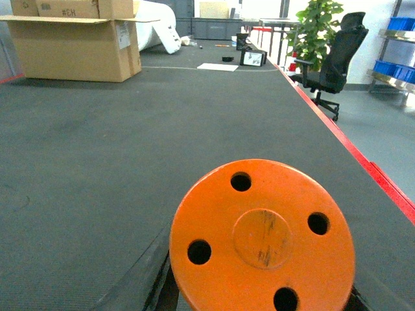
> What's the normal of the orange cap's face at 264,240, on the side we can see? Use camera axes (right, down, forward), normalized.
[-0.05, -0.25, -0.97]
